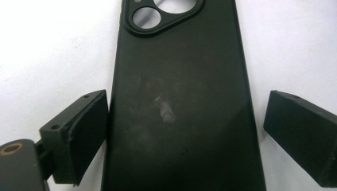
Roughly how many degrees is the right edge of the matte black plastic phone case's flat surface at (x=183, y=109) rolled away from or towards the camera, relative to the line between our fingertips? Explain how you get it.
Normal (right, down, forward): [0.00, -0.32, -0.95]
Line between the fingertips: [1.00, 0.00, 0.00]
Result: 0°
